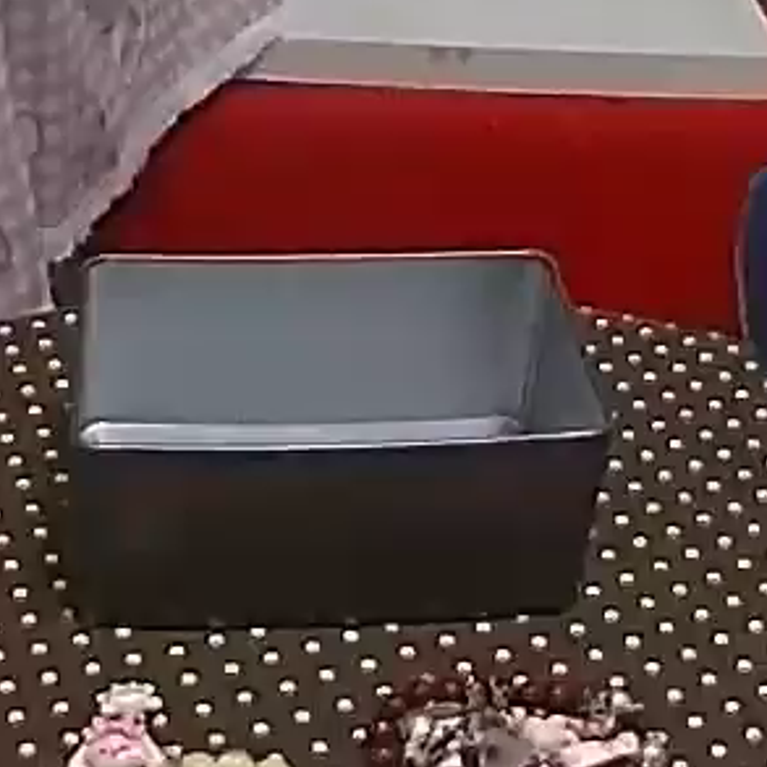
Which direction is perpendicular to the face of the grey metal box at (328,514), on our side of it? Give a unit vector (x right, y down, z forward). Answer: [0.13, 0.59, -0.79]
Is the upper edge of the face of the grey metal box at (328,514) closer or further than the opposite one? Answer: closer
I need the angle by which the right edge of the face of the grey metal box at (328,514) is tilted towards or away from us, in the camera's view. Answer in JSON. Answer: {"direction": "away", "degrees": 7}
